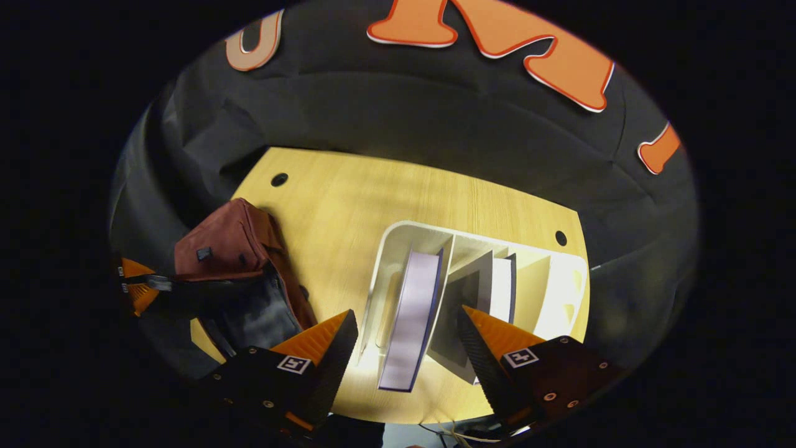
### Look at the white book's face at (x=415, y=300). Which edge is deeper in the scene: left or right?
the right edge

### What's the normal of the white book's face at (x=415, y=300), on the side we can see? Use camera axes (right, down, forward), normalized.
x=0.09, y=-0.30, z=-0.95

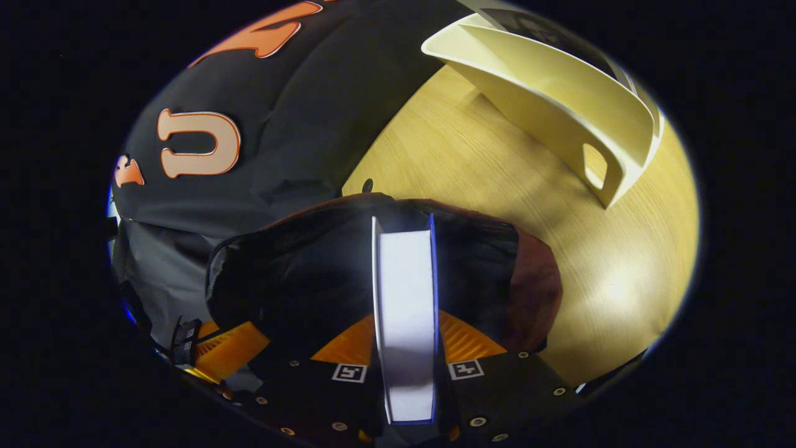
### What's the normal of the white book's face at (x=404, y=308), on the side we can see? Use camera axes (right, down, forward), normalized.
x=-0.09, y=-0.34, z=-0.94

